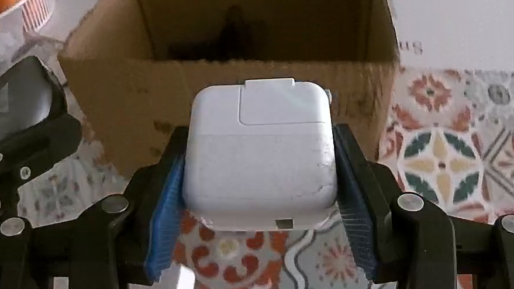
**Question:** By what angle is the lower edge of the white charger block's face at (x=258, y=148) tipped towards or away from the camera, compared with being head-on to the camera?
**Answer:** 22 degrees towards

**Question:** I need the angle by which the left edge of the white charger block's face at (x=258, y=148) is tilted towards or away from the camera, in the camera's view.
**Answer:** 5 degrees away

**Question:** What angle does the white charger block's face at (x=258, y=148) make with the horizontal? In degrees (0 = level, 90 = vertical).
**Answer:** 13 degrees

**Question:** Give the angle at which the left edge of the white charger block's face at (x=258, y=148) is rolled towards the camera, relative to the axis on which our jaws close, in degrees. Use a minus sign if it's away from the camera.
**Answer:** -4

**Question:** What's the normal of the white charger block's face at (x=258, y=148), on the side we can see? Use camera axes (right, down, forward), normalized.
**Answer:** [-0.08, -0.38, -0.92]

